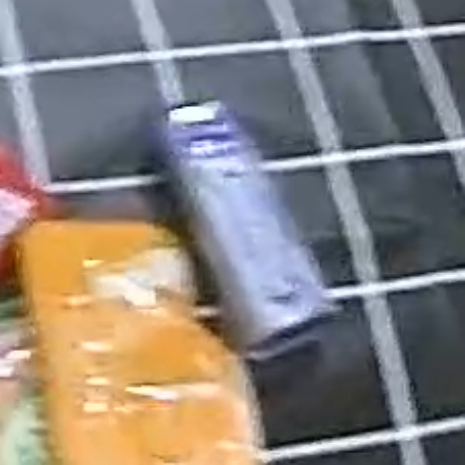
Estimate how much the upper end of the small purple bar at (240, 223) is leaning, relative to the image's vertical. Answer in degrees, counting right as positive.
-24
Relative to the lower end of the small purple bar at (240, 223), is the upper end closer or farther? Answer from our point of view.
farther
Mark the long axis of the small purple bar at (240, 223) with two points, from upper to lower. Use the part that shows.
(183, 101) and (292, 347)
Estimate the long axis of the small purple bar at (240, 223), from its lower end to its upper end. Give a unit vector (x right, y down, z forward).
[-0.40, -0.84, 0.38]
